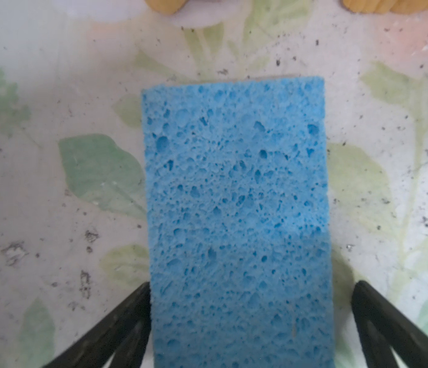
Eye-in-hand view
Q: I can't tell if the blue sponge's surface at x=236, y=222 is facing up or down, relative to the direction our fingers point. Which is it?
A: up
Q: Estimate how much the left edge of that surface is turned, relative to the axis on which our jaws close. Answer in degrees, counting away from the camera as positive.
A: 0
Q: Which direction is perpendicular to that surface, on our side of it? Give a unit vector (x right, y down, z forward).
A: (-0.18, 0.02, -0.98)
